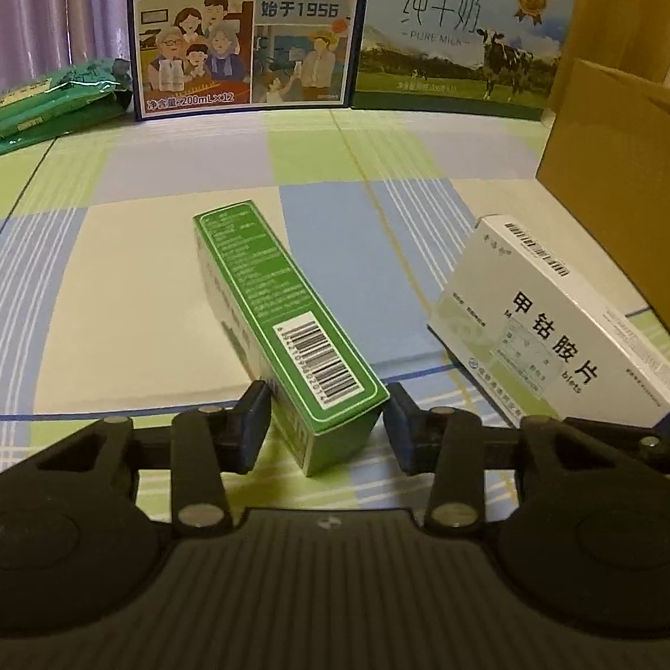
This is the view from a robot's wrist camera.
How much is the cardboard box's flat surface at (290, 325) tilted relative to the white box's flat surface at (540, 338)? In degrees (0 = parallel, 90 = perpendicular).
78 deg
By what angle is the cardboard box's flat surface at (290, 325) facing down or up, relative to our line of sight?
34 deg up
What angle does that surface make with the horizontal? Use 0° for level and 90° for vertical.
5 deg
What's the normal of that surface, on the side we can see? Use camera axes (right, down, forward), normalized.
[0.07, -0.54, -0.84]
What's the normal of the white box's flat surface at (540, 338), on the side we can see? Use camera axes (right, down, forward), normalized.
[-0.81, 0.30, -0.50]
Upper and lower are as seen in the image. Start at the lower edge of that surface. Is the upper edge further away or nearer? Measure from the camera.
nearer
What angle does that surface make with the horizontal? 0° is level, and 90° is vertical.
83 deg
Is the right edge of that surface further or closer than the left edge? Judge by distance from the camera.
closer
